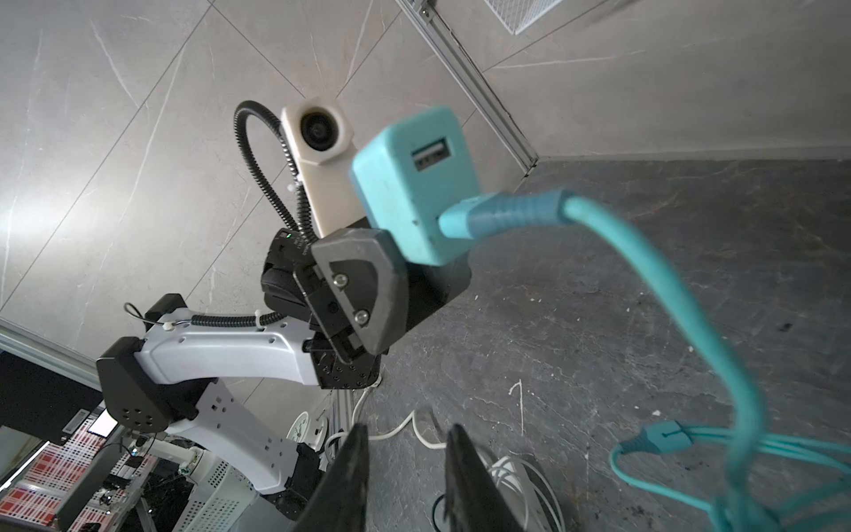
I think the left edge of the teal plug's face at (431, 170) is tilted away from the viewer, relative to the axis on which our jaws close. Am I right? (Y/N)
N
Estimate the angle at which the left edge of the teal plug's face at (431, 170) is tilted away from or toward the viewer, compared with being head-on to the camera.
Toward by 21 deg
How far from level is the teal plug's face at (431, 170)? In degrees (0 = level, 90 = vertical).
83 deg
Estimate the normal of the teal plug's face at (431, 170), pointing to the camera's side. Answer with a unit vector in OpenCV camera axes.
[0.34, 0.07, -0.94]
